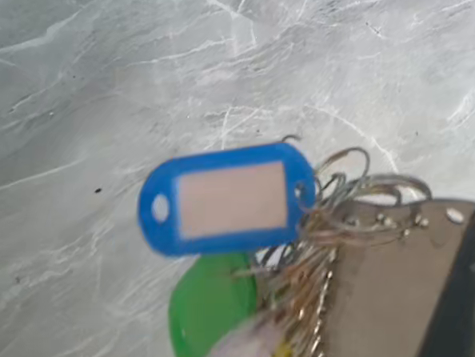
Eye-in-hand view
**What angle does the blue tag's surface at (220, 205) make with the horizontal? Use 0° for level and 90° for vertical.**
51°.

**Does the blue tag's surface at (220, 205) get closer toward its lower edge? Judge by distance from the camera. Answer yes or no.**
No.

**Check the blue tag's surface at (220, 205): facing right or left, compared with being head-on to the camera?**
Left.

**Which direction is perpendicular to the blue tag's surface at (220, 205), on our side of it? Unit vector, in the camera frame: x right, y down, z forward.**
[-0.57, 0.19, -0.80]

